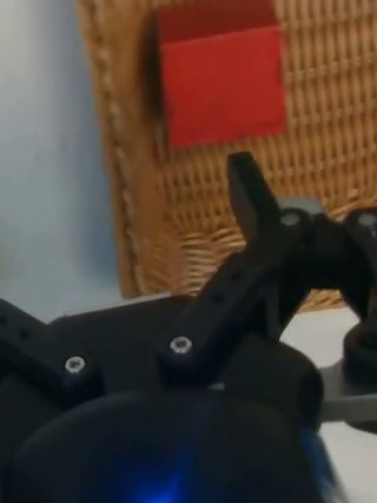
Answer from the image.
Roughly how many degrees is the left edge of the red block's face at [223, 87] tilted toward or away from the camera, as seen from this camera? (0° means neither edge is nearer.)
toward by 9°
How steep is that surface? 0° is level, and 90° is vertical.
4°
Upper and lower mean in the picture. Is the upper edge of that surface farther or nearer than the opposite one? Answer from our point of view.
nearer
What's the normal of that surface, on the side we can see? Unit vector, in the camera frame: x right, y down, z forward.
[0.09, 0.55, -0.83]
